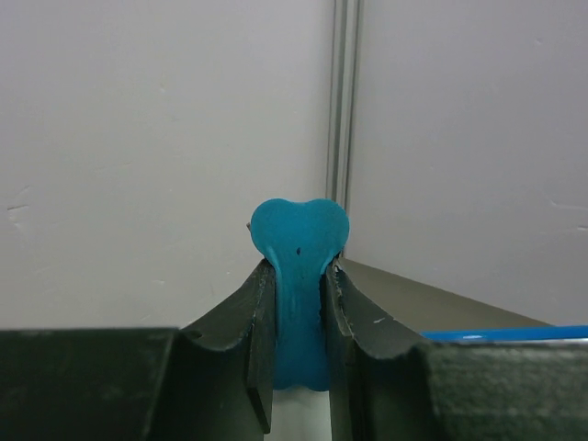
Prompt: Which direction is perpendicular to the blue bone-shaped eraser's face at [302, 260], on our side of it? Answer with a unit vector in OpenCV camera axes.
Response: [-0.07, -0.25, -0.96]

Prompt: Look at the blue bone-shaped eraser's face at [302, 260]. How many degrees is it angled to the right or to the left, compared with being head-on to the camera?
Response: 3 deg left

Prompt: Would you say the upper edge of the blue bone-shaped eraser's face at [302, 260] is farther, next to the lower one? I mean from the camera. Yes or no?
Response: Yes

